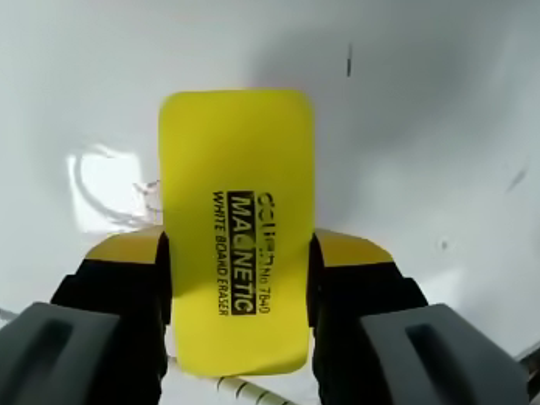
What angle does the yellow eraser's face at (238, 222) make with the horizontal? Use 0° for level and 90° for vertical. 9°
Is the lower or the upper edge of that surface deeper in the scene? lower
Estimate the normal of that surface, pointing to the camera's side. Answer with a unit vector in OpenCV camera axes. (0.10, 0.18, -0.98)
